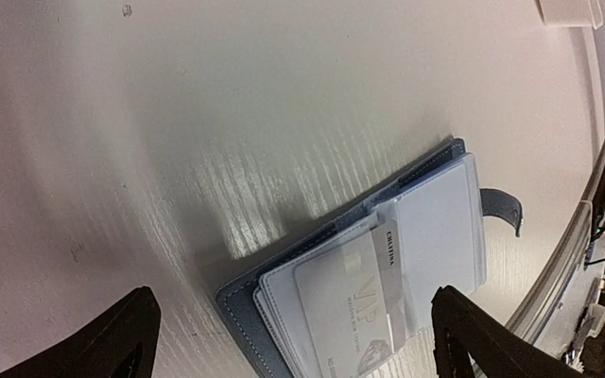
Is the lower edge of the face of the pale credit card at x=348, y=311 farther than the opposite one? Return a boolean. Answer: true
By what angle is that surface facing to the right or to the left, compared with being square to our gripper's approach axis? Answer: 28° right
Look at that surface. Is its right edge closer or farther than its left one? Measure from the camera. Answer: farther
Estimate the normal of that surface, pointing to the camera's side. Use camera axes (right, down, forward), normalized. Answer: [0.46, 0.15, -0.88]
